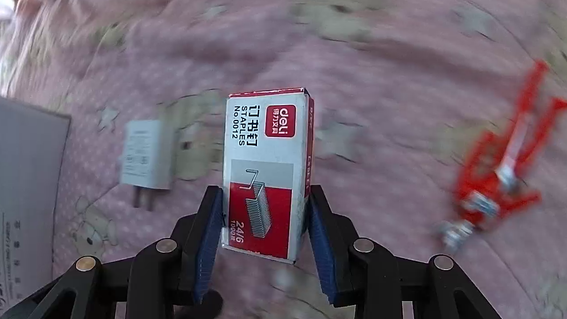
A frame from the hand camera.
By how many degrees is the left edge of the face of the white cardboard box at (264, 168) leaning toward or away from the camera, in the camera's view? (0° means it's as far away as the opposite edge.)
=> 26° away from the camera
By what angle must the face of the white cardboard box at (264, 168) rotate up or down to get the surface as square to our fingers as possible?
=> Turn it 21° down
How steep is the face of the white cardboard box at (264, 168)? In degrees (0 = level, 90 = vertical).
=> 9°
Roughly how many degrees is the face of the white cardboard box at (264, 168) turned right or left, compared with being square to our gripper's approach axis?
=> 29° left
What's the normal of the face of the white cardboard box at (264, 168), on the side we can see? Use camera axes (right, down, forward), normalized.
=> (-0.38, 0.02, -0.93)
